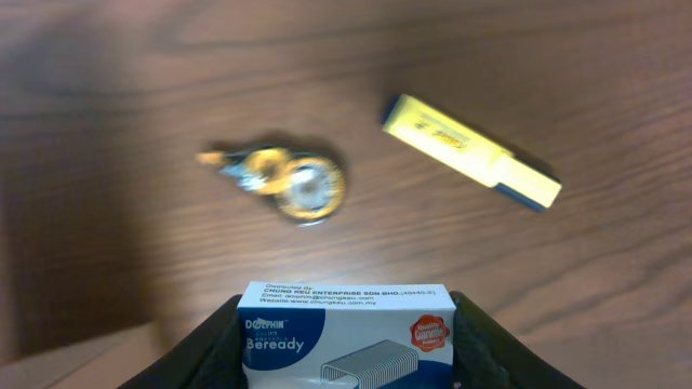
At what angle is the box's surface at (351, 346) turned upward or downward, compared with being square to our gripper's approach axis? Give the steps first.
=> Normal (right, down, forward): x=0.00, y=0.19, z=-0.98
Fingers: x=0.00, y=-0.42, z=0.91
Result: Up by 14 deg
